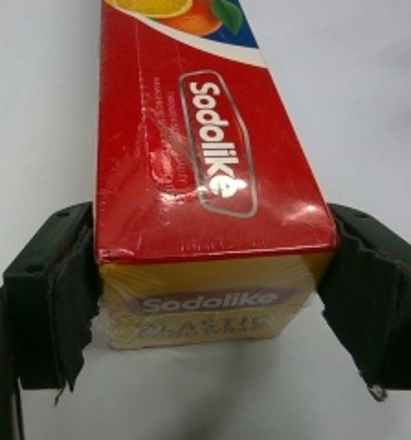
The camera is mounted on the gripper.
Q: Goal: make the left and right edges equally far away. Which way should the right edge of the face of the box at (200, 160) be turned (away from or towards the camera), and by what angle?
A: turn it 8° towards the camera
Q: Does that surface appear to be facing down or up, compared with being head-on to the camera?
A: up
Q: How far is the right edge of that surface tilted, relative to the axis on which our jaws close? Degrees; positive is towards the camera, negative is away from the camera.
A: -2
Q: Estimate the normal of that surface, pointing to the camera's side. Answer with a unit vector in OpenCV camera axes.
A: (0.11, -0.55, -0.83)
